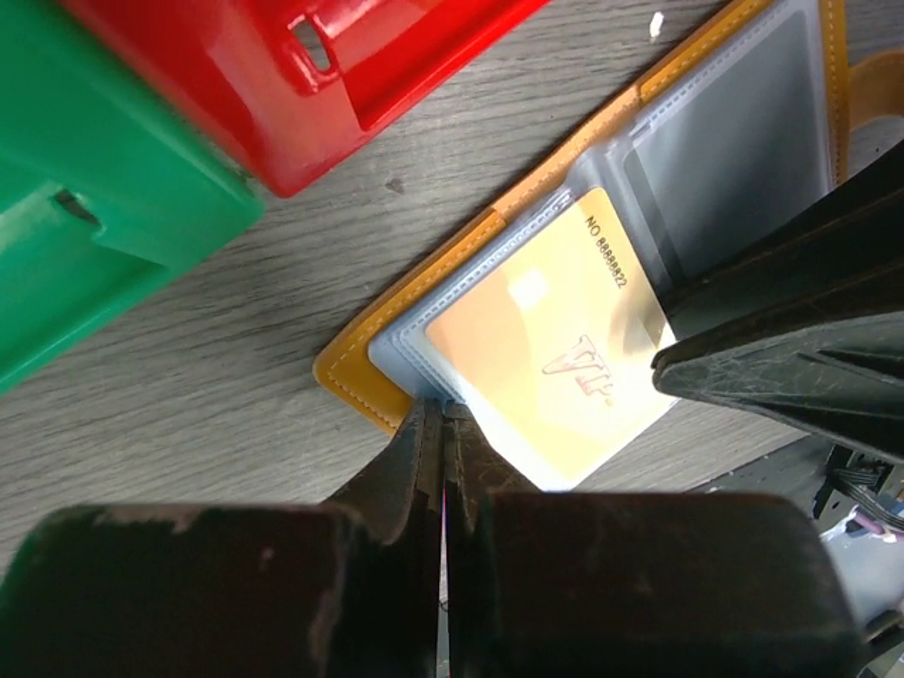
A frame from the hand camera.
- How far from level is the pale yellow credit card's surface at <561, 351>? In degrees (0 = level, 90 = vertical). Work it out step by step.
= Normal (right, down, forward): (0.35, 0.44, -0.83)
Up: (0.40, 0.50, -0.76)
Result: 6°
